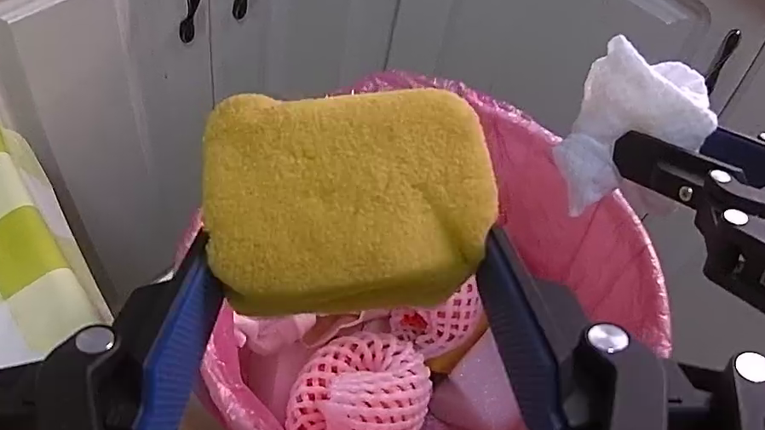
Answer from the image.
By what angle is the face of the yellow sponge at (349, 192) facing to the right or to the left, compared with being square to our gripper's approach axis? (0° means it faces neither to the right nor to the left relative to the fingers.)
6 deg right.
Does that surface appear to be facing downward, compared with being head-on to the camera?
No.
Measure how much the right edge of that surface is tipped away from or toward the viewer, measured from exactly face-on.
5 deg away.
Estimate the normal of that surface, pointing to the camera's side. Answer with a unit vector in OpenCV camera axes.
[0.14, -0.22, -0.96]
